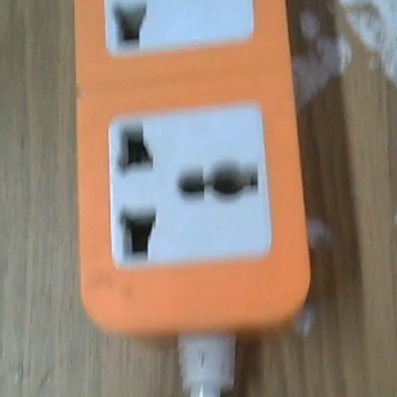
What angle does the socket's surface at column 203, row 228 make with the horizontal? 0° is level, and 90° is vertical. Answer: 2°
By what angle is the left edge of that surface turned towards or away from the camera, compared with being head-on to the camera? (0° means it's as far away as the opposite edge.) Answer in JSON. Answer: {"direction": "away", "degrees": 9}
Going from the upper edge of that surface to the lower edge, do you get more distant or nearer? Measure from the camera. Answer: nearer
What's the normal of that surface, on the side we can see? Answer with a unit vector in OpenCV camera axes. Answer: [-0.16, -0.34, -0.93]
